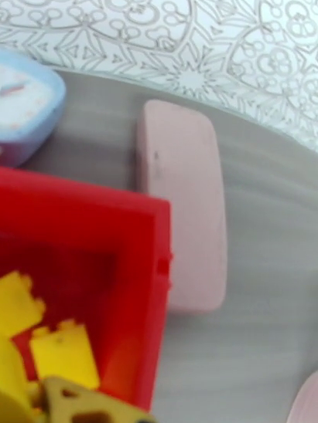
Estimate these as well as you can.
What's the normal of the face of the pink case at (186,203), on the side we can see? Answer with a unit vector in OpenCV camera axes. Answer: [0.38, -0.34, -0.86]
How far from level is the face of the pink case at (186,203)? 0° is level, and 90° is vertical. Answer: 1 degree.
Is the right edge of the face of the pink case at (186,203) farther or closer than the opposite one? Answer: Farther.
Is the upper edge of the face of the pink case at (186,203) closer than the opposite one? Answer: Nope.
